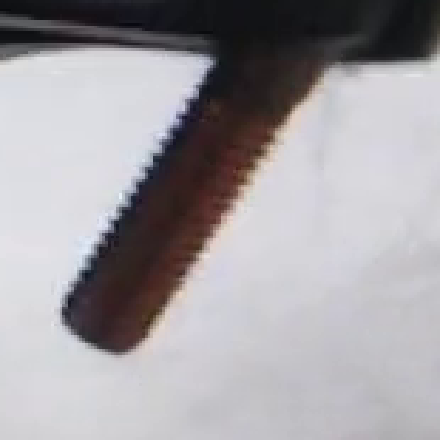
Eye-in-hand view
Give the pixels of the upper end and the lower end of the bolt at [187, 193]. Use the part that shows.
[289, 32] and [91, 344]

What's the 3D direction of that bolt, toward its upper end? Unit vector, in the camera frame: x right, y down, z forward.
x=0.51, y=-0.82, z=-0.27

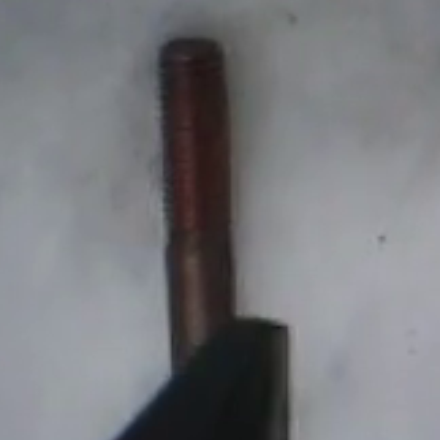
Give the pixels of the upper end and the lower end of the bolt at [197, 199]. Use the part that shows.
[193, 36] and [202, 366]

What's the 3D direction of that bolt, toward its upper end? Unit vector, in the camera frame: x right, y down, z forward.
x=-0.03, y=-0.95, z=-0.32

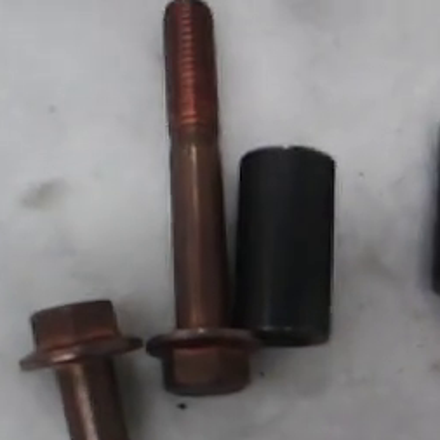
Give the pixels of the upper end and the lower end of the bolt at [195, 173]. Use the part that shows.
[186, 0] and [203, 330]

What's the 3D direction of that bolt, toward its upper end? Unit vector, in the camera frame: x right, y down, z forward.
x=-0.05, y=-0.92, z=0.38

